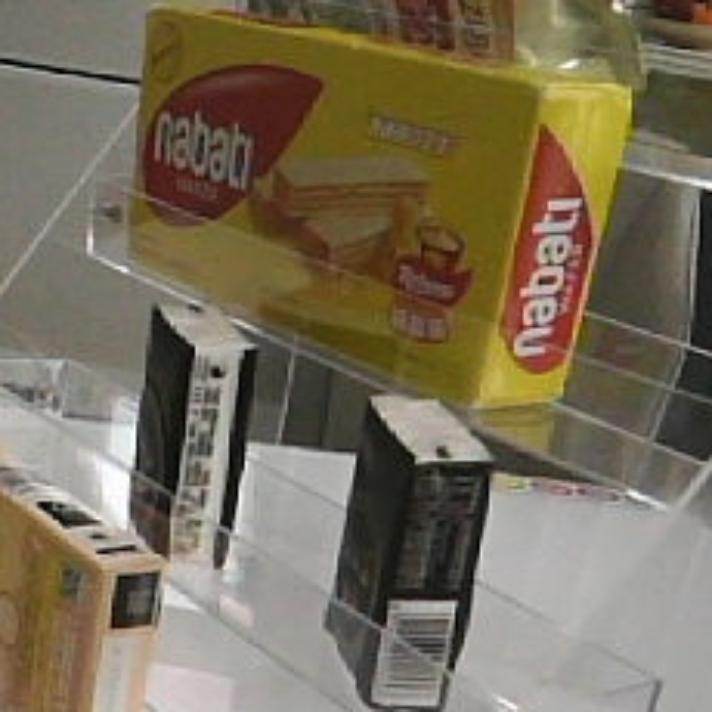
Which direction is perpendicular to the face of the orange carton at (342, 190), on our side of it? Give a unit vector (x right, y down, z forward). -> (-0.75, 0.04, -0.67)
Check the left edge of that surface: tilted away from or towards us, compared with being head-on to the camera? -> Away.
